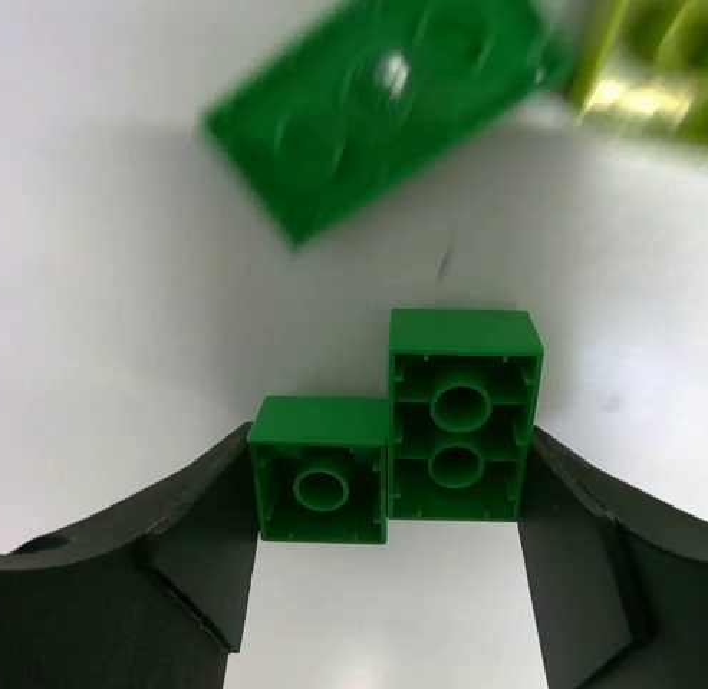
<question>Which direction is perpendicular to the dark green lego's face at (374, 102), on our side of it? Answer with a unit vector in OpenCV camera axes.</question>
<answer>[-0.17, 0.47, -0.87]</answer>
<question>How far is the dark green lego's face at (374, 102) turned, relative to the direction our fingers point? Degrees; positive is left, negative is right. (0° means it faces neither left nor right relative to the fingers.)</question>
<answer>7</answer>
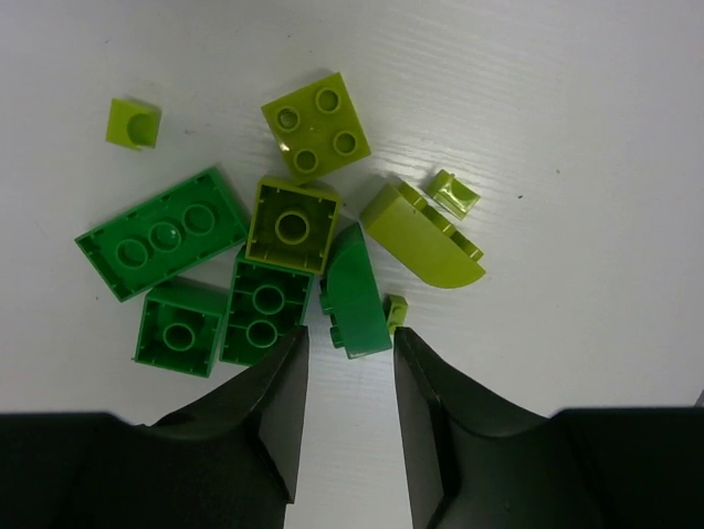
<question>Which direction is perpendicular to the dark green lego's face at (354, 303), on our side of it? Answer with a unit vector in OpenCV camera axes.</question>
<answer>[0.06, 0.30, -0.95]</answer>
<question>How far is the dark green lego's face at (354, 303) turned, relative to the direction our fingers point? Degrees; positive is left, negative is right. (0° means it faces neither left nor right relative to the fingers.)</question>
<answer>-4</answer>
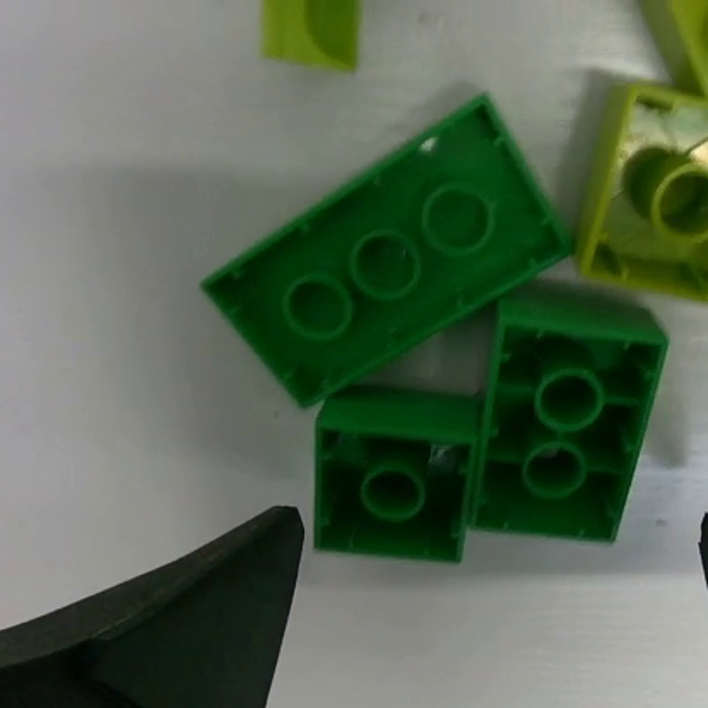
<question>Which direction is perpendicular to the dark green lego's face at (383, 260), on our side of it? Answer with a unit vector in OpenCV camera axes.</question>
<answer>[-0.20, 0.37, -0.91]</answer>
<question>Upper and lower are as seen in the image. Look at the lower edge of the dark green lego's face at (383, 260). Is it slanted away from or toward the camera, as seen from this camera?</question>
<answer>away</answer>
